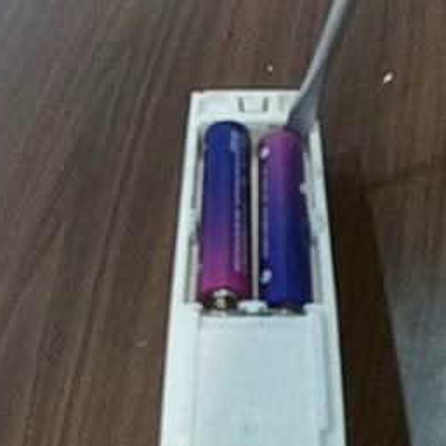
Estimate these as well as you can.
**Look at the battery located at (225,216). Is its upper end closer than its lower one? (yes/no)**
no

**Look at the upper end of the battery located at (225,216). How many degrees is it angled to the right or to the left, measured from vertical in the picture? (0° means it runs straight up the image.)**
0°

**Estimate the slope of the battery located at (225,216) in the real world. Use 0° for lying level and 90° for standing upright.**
5°

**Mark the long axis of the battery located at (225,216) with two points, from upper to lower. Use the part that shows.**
(225,122) and (225,309)

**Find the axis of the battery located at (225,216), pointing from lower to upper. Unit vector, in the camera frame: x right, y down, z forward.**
x=0.00, y=-0.80, z=0.60

